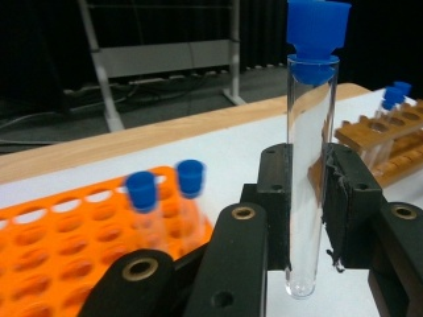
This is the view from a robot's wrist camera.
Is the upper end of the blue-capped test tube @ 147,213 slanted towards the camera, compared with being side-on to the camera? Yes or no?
Yes
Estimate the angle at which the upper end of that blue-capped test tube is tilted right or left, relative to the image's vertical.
14 degrees left
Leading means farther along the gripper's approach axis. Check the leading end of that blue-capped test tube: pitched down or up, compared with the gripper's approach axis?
Down
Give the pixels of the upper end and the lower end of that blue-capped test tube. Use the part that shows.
137,172 and 158,254
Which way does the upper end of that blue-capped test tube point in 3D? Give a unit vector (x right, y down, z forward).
[-0.05, -0.82, -0.57]
